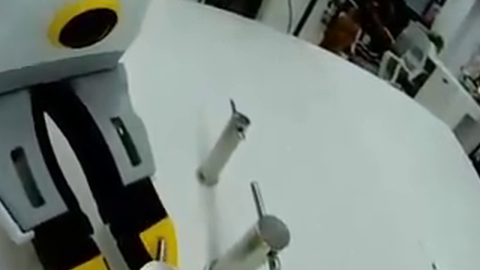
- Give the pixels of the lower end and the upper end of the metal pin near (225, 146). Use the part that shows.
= (202, 182) and (247, 109)
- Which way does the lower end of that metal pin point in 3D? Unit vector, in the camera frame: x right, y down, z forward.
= x=-0.45, y=0.70, z=0.56
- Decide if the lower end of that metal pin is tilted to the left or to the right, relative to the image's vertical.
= left
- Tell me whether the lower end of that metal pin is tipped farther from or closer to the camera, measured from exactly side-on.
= farther
